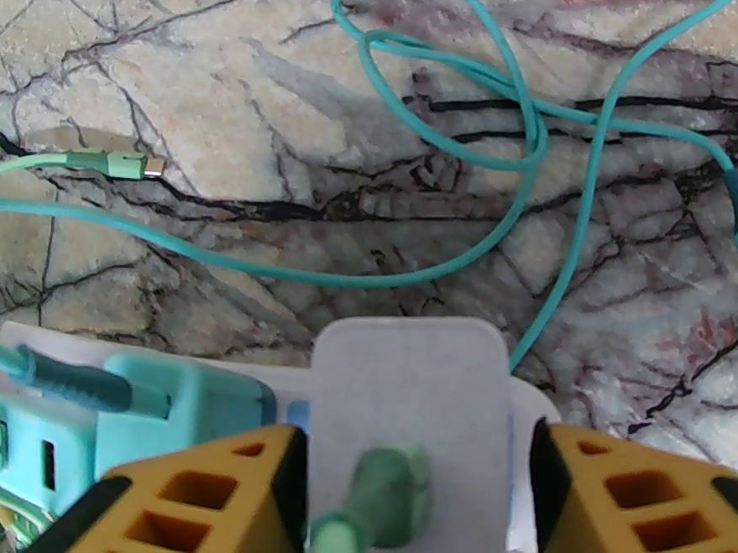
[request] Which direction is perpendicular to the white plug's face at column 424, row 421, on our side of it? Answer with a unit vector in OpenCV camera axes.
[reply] [-0.18, -0.19, -0.97]
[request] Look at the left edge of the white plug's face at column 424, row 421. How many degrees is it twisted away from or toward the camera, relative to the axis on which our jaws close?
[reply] 4° away from the camera
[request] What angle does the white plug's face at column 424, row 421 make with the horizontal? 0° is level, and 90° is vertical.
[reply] 7°
